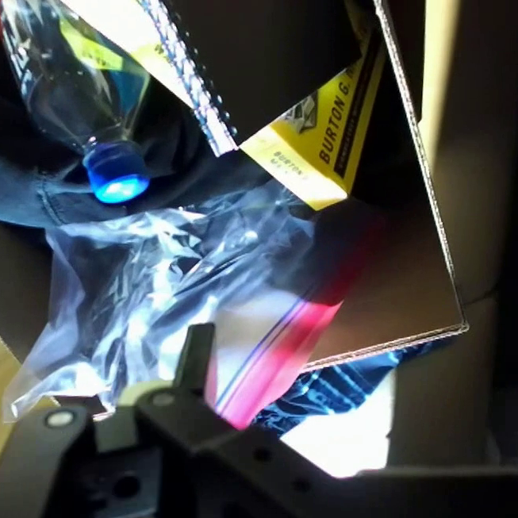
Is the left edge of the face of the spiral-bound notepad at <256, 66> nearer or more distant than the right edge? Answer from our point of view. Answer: nearer
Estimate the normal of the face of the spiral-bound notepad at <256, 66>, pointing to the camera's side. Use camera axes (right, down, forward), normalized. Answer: (0.63, -0.04, -0.77)
